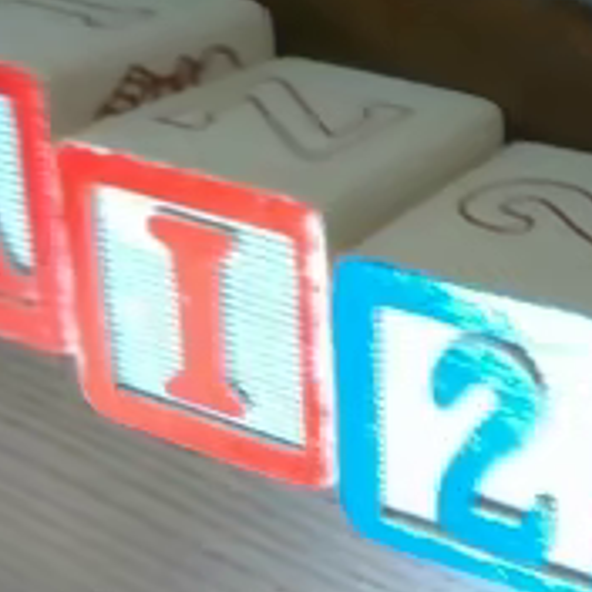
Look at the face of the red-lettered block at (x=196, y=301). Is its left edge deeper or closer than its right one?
deeper
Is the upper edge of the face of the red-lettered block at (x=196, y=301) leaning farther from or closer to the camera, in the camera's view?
closer
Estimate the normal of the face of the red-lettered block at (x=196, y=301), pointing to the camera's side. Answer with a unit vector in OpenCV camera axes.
[-0.58, 0.40, -0.71]
